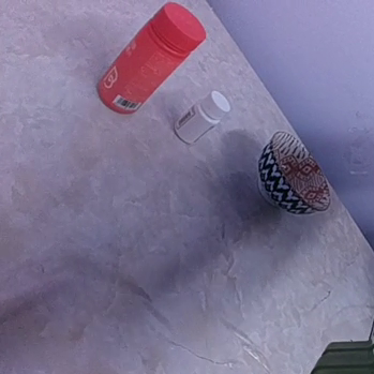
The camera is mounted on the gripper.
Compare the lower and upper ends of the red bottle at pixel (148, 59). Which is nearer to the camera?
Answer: upper
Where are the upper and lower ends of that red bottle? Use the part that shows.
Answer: (192, 14) and (109, 107)
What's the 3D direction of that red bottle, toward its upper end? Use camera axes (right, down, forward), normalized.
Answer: x=0.61, y=-0.53, z=-0.59
